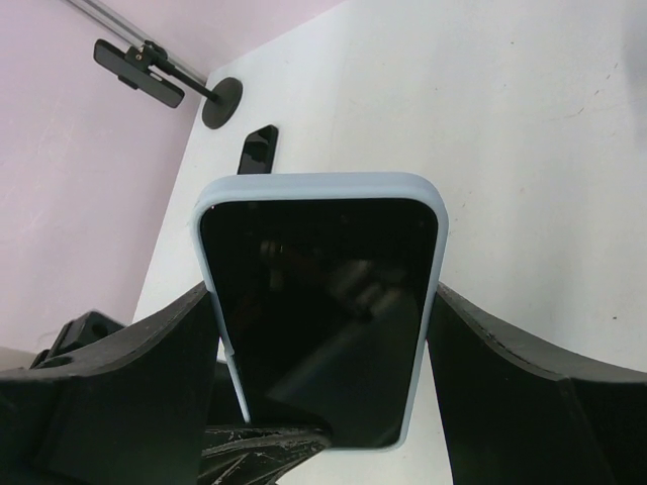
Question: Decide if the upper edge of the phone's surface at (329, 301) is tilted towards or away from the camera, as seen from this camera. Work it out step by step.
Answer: Normal (right, down, forward): [-0.01, 0.56, -0.83]
Result: towards the camera

